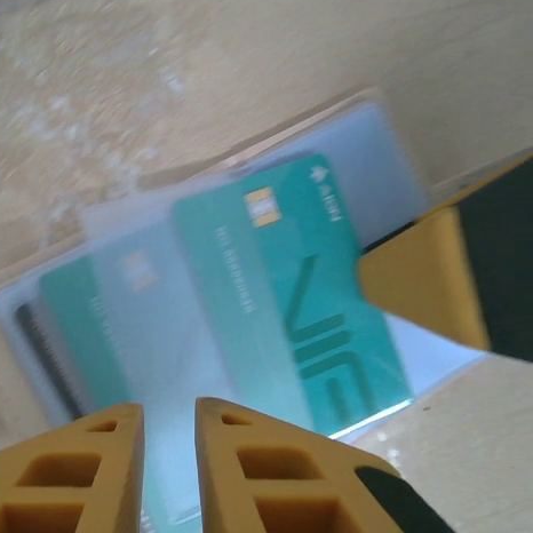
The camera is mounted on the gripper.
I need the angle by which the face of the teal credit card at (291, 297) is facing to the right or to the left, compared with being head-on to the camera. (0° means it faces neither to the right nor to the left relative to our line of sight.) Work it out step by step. Normal (right, down, forward): [0.40, -0.01, -0.92]
Result: 26 deg right
